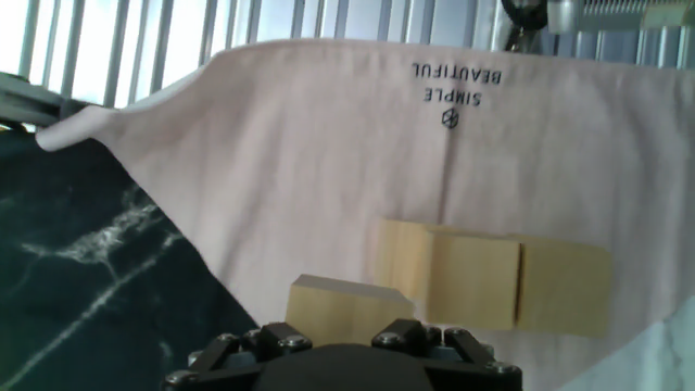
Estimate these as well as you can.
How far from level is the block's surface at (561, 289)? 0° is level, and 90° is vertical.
2 degrees
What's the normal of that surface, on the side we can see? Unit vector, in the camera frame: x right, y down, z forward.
(0.02, 0.02, -1.00)
